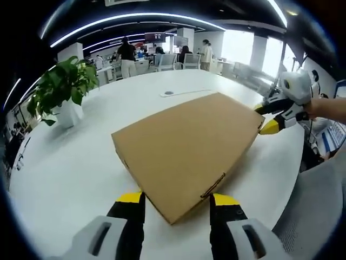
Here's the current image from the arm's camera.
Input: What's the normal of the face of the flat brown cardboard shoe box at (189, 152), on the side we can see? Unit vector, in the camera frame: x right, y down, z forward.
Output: (0.00, -0.76, -0.65)
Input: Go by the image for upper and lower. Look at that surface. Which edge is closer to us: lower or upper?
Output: lower
